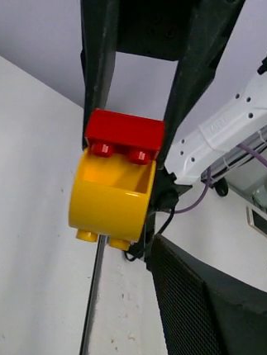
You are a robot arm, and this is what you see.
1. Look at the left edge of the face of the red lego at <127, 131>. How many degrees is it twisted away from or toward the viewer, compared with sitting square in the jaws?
away by 1 degree
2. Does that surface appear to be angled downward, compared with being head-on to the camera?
no
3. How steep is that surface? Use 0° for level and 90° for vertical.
35 degrees
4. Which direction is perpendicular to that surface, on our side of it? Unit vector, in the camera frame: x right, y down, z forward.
x=0.11, y=-0.50, z=-0.86
